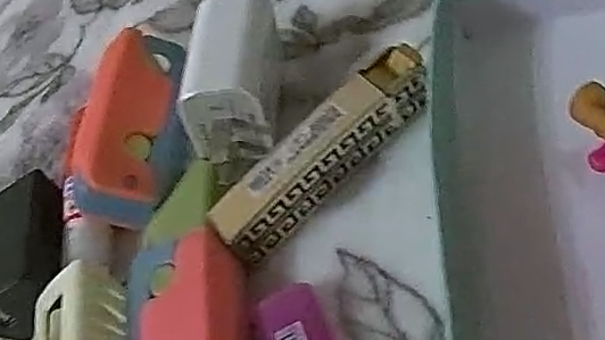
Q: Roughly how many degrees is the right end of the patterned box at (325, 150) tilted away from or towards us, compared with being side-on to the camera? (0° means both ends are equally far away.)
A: Away by 8°.
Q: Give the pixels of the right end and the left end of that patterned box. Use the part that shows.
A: (426, 58) and (229, 248)
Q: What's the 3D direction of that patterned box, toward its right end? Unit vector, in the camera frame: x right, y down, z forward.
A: (0.72, -0.68, 0.09)
